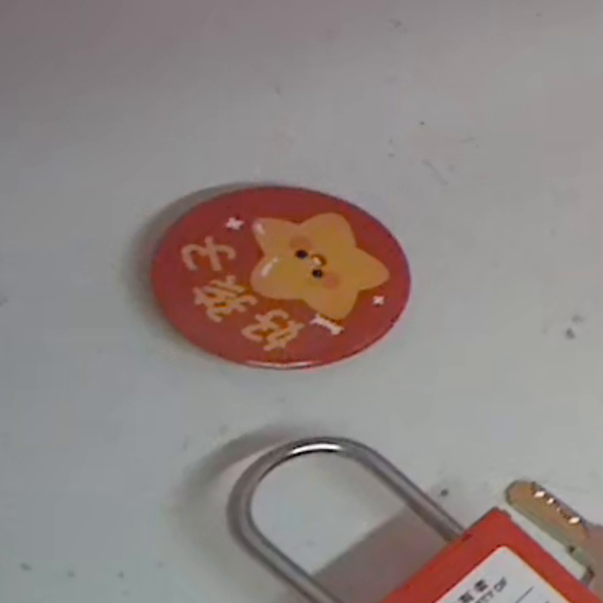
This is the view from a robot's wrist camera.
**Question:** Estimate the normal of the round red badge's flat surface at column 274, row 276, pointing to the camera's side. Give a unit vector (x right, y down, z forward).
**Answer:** (0.31, -0.43, -0.84)

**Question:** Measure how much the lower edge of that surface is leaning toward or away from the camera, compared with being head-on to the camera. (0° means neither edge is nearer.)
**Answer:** 28° toward

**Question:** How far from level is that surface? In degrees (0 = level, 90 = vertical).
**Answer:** 3°

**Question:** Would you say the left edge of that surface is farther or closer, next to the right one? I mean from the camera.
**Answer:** closer

